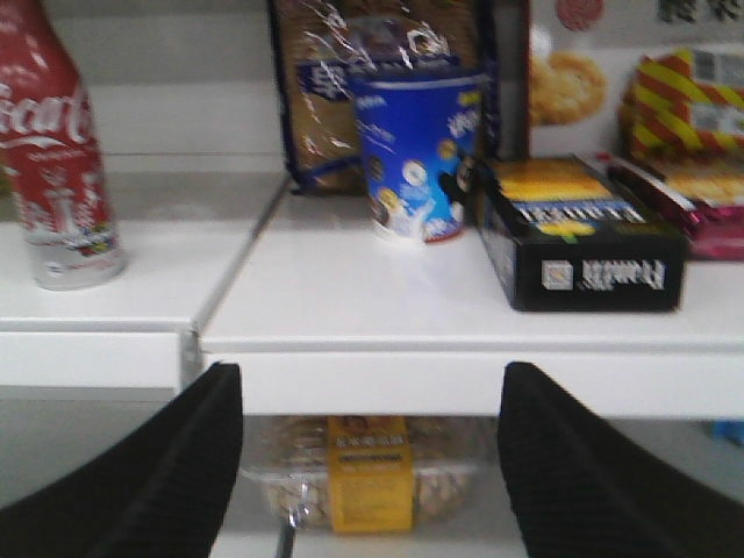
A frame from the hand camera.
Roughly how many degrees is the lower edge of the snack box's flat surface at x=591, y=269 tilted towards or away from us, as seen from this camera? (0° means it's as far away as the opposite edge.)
Away from us by 17 deg.
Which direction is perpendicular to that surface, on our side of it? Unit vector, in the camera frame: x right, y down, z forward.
[-0.05, 0.29, -0.96]
